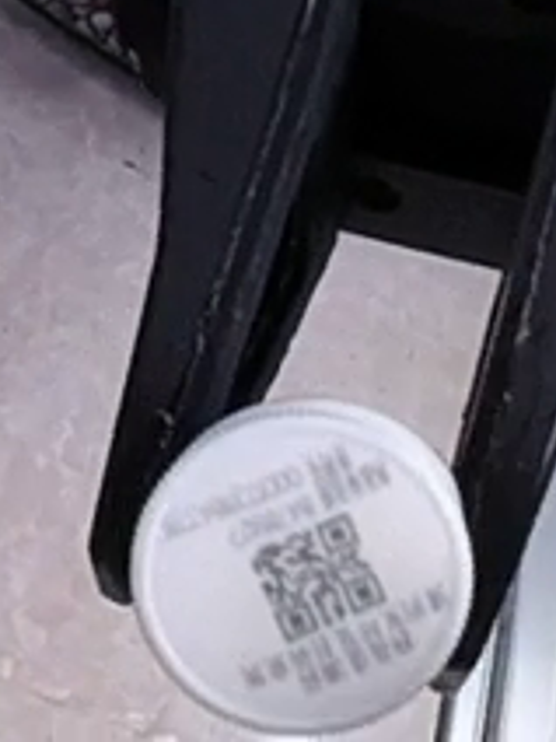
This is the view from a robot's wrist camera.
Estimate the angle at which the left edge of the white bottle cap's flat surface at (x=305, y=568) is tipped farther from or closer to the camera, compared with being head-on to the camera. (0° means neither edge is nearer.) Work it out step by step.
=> Normal (right, down, forward): (0.01, -0.08, -1.00)
Result: 2 degrees closer to the camera
